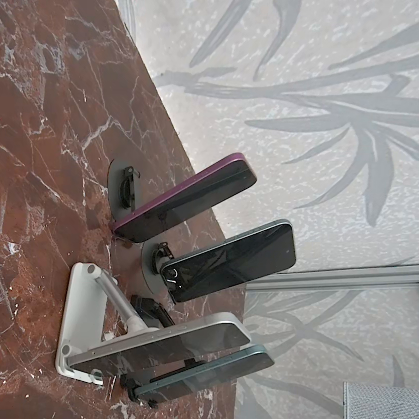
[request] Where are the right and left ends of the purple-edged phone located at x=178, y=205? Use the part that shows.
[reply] x=251, y=166 and x=116, y=238
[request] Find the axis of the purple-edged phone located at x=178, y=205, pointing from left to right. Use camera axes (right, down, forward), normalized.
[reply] [0.90, -0.41, -0.15]
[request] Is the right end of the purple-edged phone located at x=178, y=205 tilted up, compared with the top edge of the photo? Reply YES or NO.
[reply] YES
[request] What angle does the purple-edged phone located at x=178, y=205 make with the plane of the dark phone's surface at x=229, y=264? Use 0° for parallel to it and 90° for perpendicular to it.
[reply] 7°
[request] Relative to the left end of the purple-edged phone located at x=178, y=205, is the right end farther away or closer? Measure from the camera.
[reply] closer
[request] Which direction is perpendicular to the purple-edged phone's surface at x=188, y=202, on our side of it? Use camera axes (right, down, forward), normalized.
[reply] [0.32, 0.86, -0.40]
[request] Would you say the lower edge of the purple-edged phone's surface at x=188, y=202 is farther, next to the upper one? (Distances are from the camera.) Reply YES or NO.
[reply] YES
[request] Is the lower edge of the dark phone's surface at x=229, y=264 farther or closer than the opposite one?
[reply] farther
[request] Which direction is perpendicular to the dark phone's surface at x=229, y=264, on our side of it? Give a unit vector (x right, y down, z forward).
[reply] [0.24, 0.53, -0.81]
